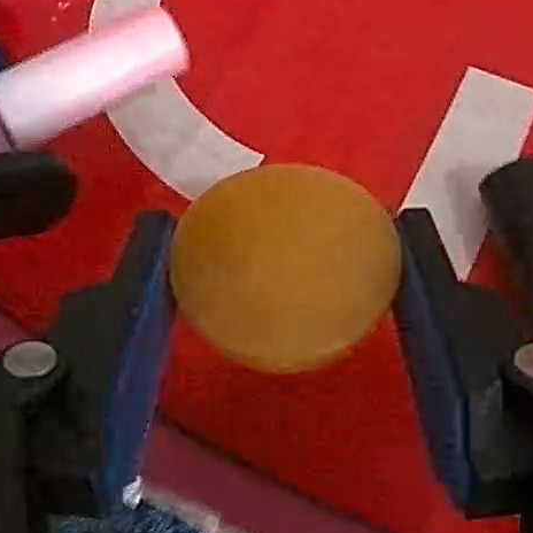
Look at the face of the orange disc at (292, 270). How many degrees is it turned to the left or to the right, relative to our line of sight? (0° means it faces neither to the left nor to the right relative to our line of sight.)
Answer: 5° left
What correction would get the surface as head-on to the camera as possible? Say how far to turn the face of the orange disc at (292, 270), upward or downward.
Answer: turn it 20° down
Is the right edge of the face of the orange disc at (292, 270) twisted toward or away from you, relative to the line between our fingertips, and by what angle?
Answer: 5° toward
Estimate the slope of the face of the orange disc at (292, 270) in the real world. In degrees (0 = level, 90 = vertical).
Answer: 2°
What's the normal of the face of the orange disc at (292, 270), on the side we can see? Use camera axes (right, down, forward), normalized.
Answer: [-0.11, -0.34, -0.93]
